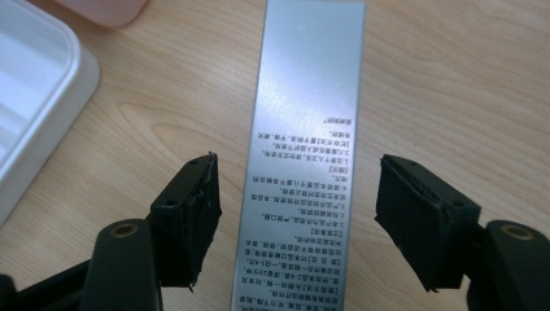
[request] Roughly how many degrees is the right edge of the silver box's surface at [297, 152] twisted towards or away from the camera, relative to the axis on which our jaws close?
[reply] 4° towards
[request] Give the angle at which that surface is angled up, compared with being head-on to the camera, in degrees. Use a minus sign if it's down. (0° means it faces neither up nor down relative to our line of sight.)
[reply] 7
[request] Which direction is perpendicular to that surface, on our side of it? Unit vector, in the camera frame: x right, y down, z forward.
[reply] x=-0.06, y=-0.12, z=-0.99
